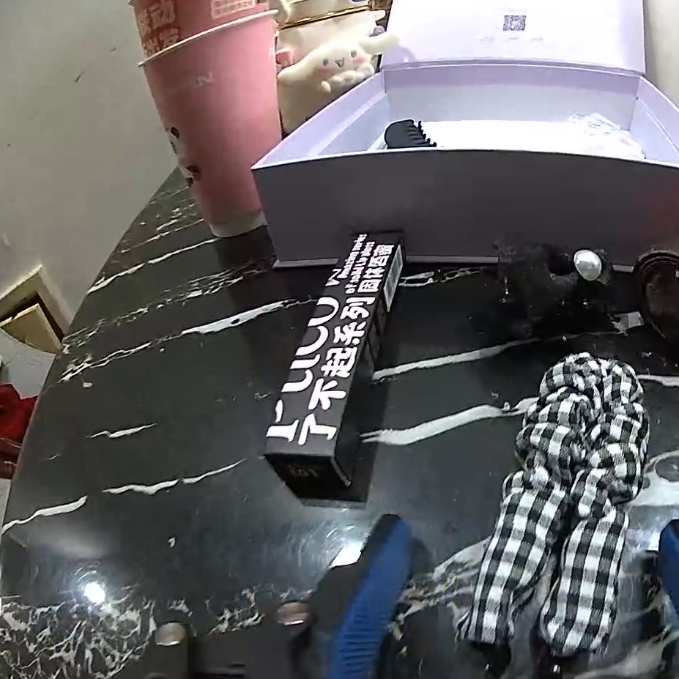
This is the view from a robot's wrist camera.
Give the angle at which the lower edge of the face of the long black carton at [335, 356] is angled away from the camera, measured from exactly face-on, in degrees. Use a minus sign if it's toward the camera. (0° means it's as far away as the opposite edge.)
-44

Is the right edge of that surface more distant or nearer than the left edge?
Nearer

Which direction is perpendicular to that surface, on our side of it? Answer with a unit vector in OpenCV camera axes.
(-0.26, -0.70, -0.66)

